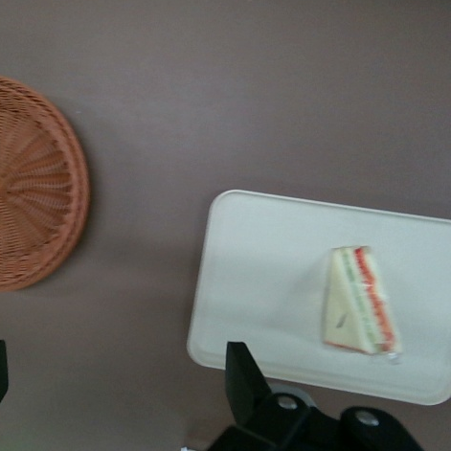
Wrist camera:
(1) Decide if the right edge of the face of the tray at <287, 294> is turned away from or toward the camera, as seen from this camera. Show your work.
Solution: Normal (right, down, forward): (0.11, 0.13, -0.99)
Result: Away
